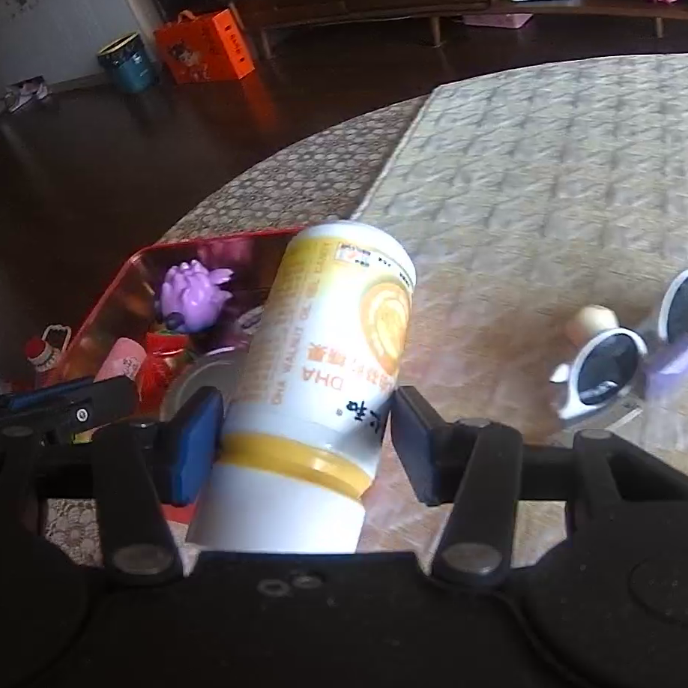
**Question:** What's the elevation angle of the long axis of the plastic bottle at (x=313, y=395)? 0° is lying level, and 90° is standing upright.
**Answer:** 8 degrees

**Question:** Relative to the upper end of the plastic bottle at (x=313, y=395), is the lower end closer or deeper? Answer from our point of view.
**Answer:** closer

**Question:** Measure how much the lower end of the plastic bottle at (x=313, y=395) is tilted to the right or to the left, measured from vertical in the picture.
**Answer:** 15 degrees left

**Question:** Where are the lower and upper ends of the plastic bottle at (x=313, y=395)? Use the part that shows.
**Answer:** (x=266, y=567) and (x=358, y=222)

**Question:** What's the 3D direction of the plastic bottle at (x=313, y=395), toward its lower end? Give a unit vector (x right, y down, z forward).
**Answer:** x=-0.21, y=0.86, z=-0.46

